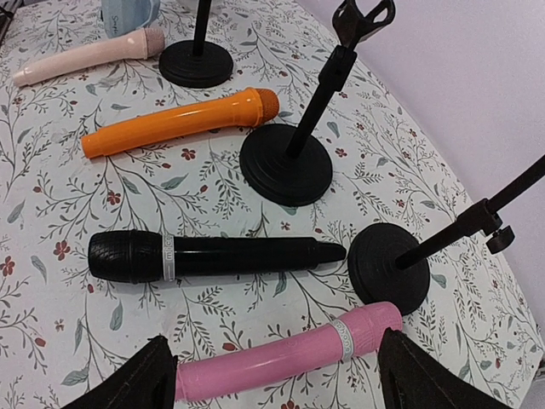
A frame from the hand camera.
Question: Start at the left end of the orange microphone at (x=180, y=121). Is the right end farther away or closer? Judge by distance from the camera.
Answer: Farther away.

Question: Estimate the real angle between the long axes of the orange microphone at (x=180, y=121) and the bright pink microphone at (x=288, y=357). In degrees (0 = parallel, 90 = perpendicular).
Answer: 10 degrees.

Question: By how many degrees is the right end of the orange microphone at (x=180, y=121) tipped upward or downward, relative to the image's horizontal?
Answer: 14 degrees up.

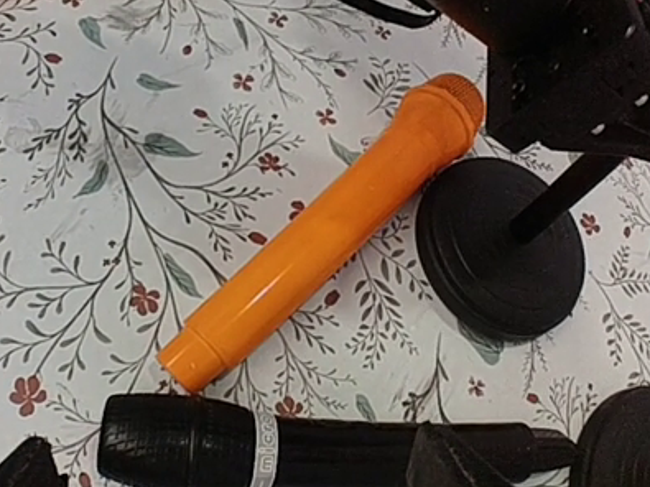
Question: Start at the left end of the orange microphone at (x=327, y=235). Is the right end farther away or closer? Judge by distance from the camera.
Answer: Farther away.

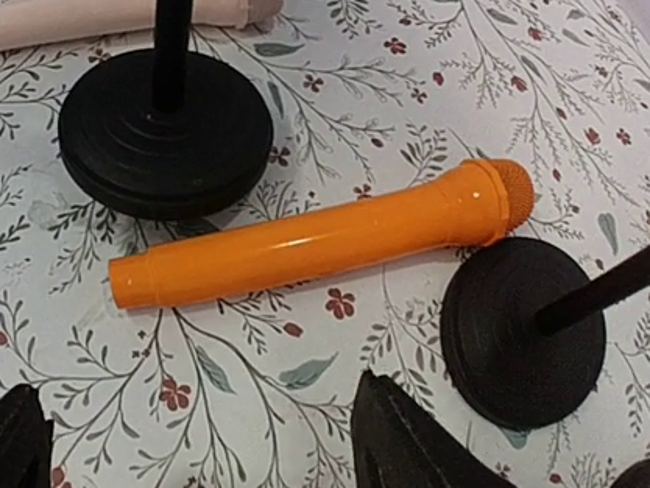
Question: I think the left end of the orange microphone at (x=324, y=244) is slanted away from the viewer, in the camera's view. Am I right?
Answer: No.

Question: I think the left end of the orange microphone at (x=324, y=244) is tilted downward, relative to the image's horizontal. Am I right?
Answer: Yes.

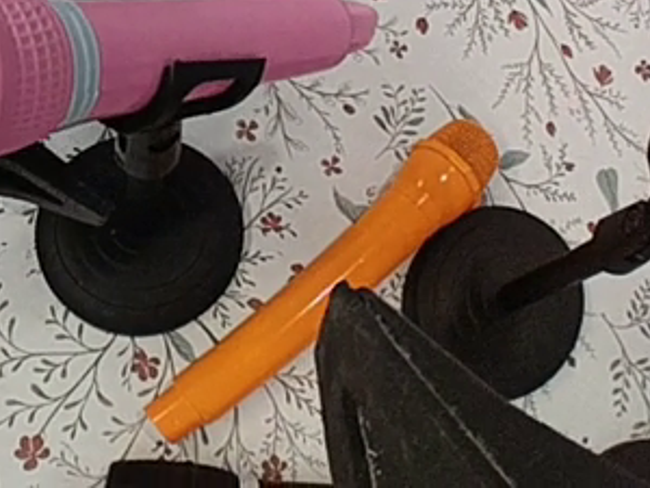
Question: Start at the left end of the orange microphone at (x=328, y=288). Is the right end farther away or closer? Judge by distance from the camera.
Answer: Farther away.

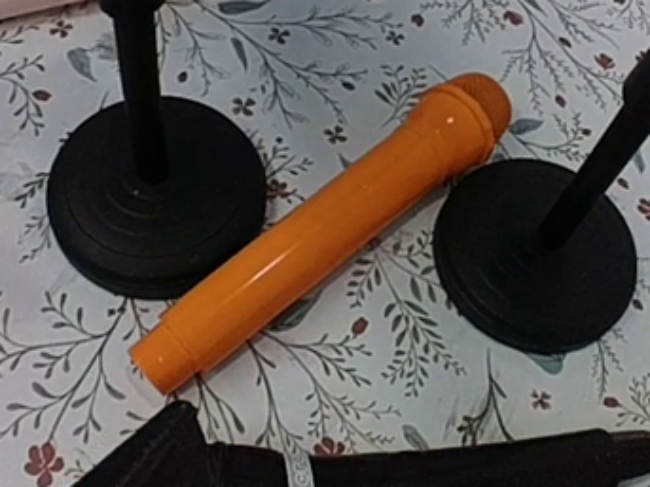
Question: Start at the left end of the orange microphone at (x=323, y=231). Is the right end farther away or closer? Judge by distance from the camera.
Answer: Farther away.

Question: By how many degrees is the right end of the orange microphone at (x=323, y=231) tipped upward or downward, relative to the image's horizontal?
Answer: 39 degrees up.

